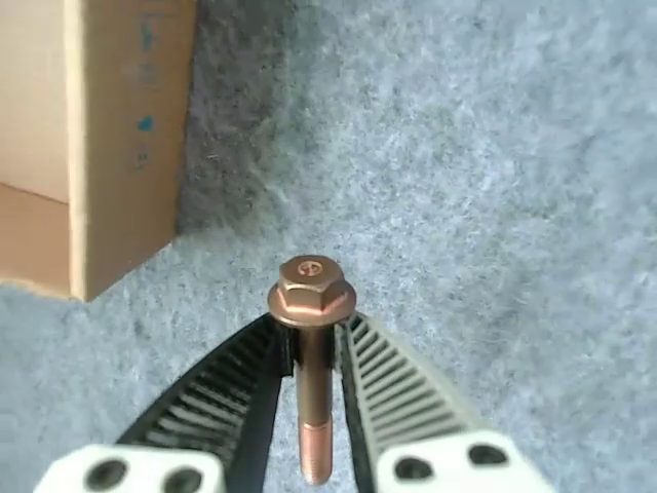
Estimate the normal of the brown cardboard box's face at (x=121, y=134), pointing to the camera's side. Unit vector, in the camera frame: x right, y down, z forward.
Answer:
(0.95, 0.28, -0.14)
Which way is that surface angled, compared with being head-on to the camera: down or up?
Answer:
down
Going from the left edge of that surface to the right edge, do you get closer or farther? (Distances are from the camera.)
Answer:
farther
